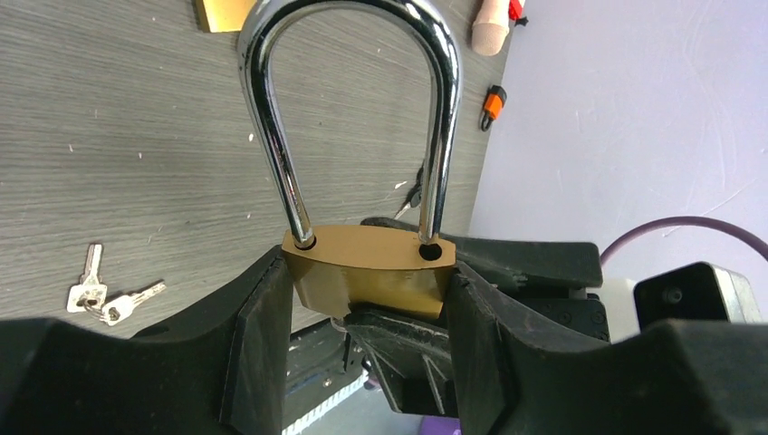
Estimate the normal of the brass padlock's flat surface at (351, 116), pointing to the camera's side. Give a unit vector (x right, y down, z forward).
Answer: (0.81, 0.26, -0.52)
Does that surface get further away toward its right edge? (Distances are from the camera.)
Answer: Yep.
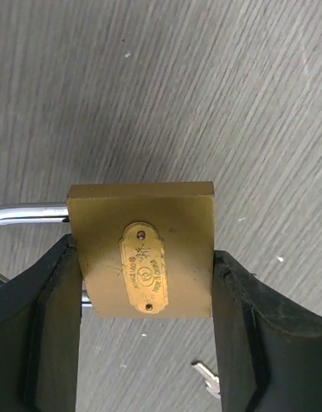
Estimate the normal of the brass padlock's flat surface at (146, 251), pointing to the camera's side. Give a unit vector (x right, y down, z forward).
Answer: (-0.06, 0.49, -0.87)
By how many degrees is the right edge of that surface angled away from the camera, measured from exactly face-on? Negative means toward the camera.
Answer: -6
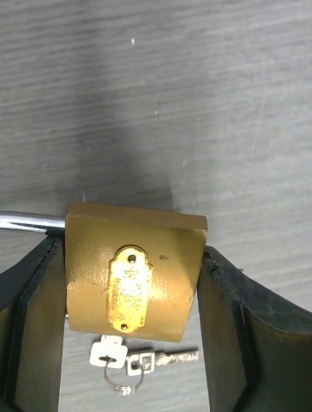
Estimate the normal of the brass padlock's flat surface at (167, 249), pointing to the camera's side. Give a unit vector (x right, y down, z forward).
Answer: (0.00, 0.40, -0.92)
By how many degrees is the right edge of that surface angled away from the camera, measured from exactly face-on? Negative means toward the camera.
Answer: 2
